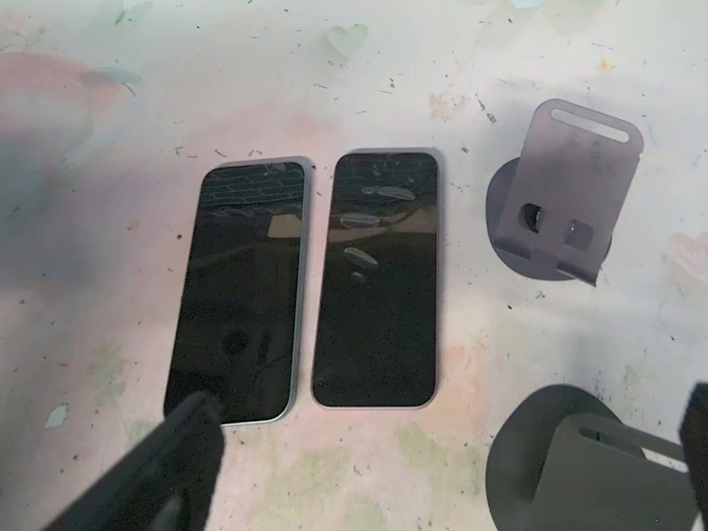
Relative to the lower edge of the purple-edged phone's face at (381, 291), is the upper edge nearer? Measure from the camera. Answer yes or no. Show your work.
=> Normal (right, down, forward): (-0.20, -0.26, -0.95)
Result: no
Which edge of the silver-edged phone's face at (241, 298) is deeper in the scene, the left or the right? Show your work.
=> Normal (right, down, forward): (-0.17, -0.26, -0.95)
Result: left
